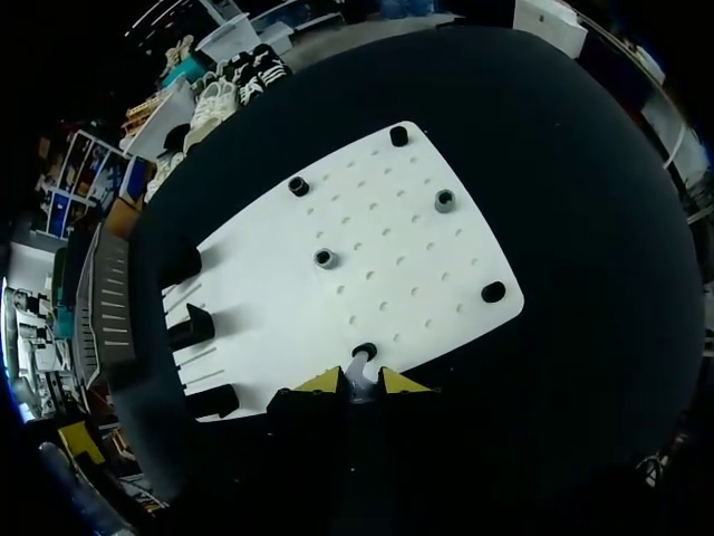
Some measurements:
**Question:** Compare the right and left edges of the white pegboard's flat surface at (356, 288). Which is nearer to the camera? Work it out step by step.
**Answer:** Normal (right, down, forward): x=-0.25, y=-0.17, z=-0.95
Result: Right.

